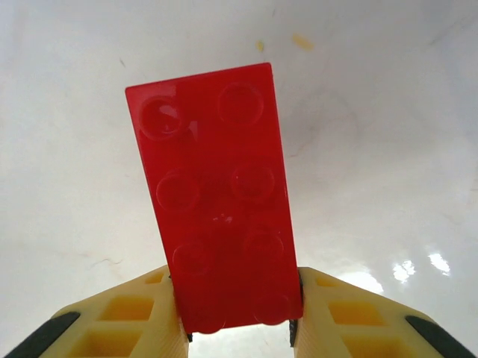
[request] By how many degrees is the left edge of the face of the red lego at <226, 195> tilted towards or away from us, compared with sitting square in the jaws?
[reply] Towards by 1 degree.
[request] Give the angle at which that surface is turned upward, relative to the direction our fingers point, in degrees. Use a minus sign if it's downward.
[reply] 15
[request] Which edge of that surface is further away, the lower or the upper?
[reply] Lower.
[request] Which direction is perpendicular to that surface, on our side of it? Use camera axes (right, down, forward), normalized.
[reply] [0.02, 0.21, -0.98]
